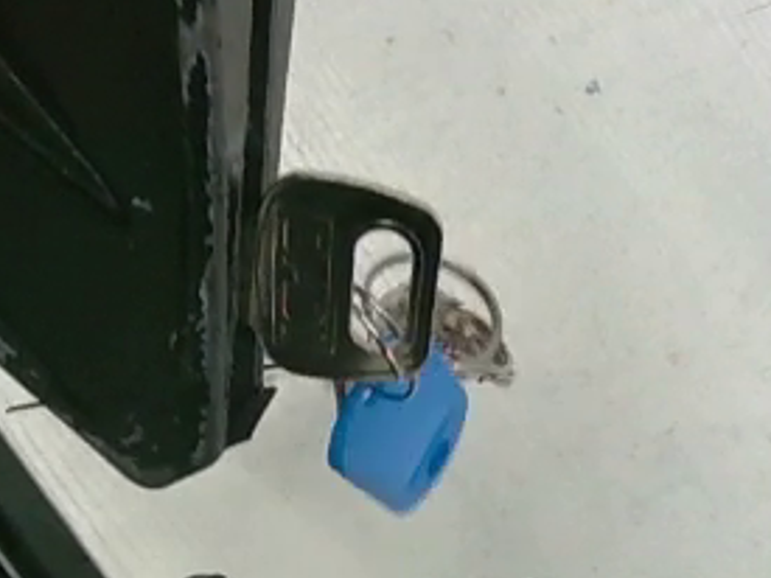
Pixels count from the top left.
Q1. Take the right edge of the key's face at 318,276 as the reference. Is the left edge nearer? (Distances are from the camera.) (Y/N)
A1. N

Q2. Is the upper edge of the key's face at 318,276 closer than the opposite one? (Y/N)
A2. Y

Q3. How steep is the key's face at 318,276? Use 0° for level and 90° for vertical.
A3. 40 degrees.

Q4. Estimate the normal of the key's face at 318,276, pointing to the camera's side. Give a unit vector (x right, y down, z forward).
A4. [-0.13, 0.48, -0.87]

